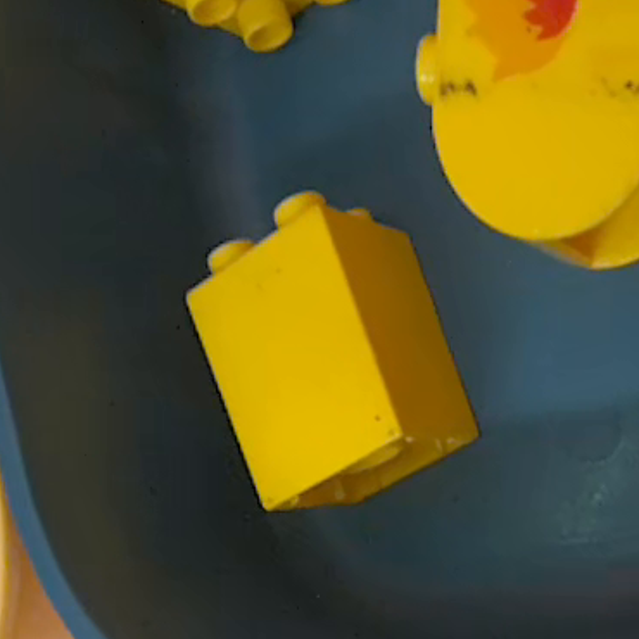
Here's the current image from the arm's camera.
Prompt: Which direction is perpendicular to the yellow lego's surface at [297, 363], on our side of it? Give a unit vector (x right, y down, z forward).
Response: (-0.52, -0.08, -0.85)

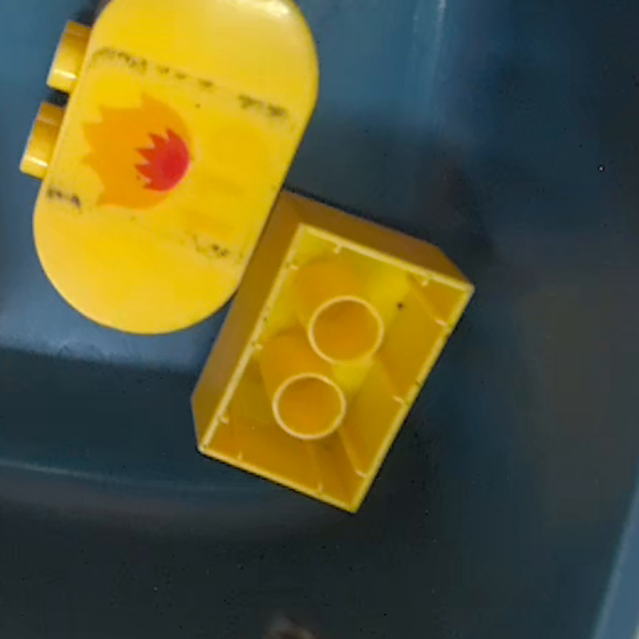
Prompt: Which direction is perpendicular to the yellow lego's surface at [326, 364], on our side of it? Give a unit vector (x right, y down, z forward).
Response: (0.12, 0.37, -0.92)

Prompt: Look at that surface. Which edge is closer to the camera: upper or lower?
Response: the upper edge

